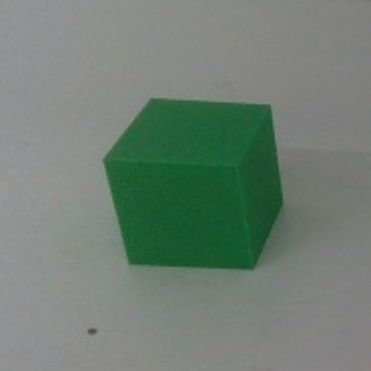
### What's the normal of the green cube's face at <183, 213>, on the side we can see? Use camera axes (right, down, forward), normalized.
x=-0.23, y=0.52, z=-0.82

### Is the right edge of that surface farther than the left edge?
Nope.

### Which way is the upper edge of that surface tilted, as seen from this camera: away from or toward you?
Toward me.

